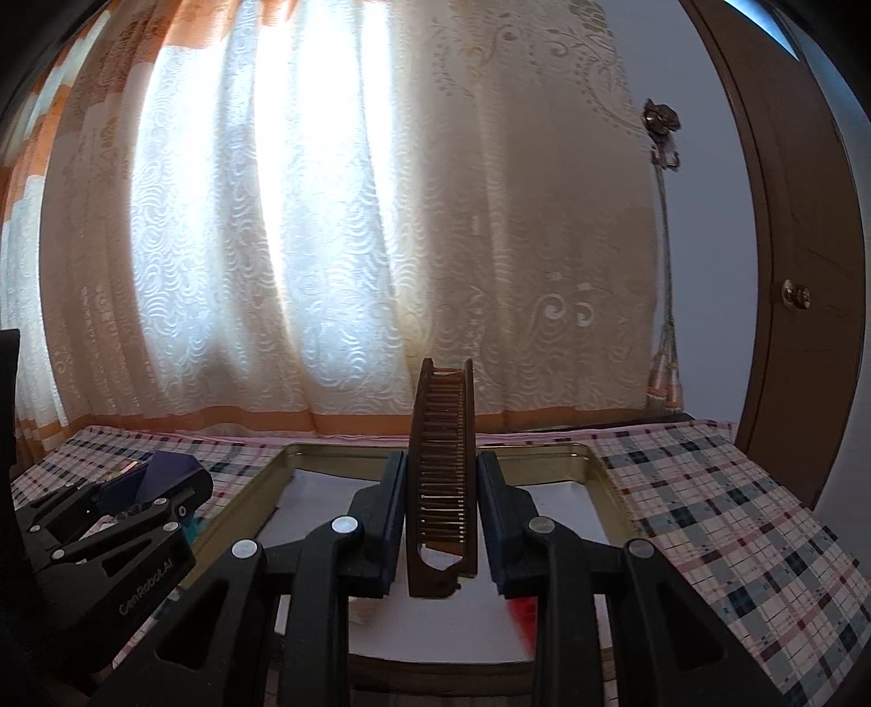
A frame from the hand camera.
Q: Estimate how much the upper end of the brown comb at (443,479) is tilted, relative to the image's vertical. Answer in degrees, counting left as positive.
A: -2
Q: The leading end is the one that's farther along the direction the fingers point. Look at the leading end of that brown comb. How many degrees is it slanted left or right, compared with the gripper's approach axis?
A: 2° right.
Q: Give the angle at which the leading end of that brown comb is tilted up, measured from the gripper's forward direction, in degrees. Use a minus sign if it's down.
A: 35
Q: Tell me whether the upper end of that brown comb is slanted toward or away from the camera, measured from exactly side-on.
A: Away from the camera.
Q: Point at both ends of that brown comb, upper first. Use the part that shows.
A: (447,358) and (440,598)
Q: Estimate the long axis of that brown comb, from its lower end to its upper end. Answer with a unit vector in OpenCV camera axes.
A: (0.04, -0.72, 0.70)
